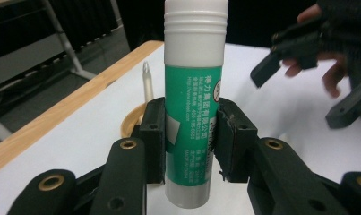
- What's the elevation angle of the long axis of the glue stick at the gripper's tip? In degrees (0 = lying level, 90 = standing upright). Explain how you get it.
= Ends: upper [198, 0]; lower [182, 207]
Axis, lower to upper (right, down, forward): [0.06, -0.96, -0.26]
Up: [-0.09, -0.74, -0.66]
Result: 62°
